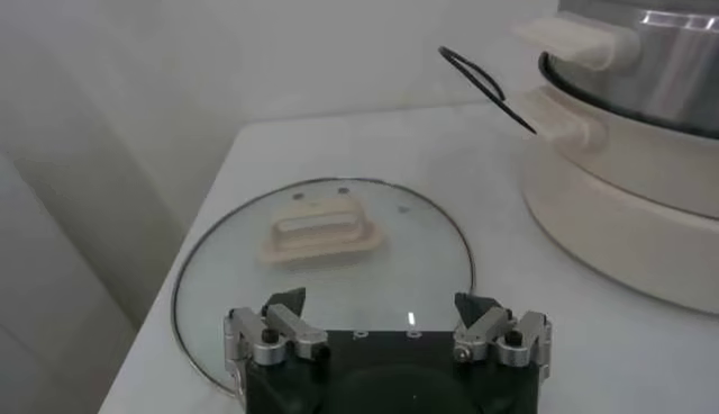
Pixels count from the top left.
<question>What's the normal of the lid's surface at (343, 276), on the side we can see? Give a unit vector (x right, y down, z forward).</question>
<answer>(-0.06, -0.76, -0.64)</answer>
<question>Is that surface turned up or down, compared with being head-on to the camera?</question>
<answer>up</answer>
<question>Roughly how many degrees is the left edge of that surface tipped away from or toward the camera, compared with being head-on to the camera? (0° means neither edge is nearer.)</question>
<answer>away by 7 degrees</answer>
